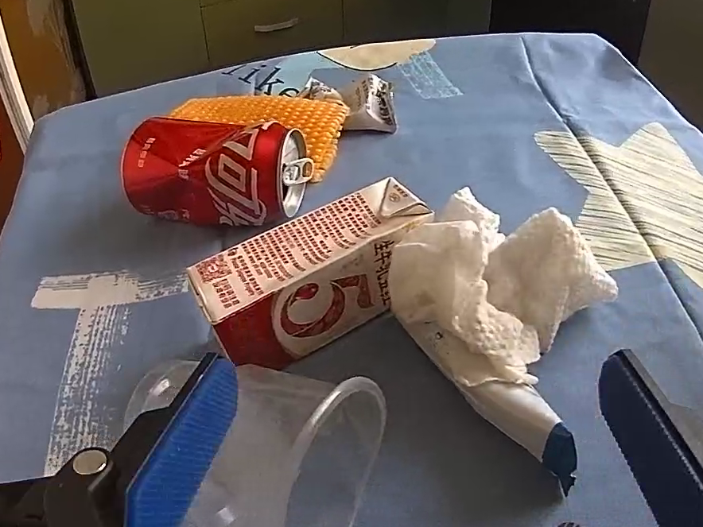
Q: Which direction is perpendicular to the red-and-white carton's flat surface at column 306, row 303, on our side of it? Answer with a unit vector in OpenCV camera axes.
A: [0.54, 0.55, -0.64]
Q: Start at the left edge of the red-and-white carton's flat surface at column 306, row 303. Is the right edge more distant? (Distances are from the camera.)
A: yes
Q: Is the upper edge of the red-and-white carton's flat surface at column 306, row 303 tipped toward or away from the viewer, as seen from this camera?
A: toward
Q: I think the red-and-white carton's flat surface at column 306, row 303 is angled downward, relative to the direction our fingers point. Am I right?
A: yes
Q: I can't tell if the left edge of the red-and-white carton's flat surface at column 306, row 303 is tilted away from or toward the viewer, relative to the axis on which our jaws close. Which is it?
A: toward
